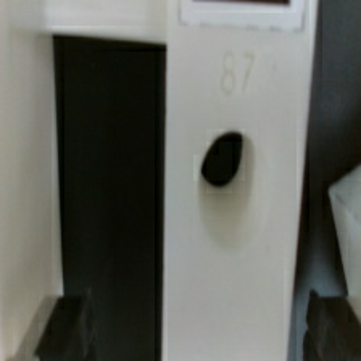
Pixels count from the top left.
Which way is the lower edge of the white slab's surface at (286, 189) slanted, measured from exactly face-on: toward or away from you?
Away from me.
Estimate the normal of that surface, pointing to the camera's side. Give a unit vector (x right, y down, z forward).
x=-0.05, y=0.22, z=-0.97
